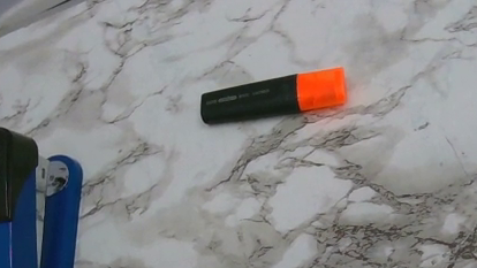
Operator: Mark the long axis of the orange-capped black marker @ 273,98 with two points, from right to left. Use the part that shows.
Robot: 346,86 and 200,111
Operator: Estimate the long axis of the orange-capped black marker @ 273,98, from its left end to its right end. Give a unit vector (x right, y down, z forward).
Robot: x=0.92, y=-0.17, z=-0.35
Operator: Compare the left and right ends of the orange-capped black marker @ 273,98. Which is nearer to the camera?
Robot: right
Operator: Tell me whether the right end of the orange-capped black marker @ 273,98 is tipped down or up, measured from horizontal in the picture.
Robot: up
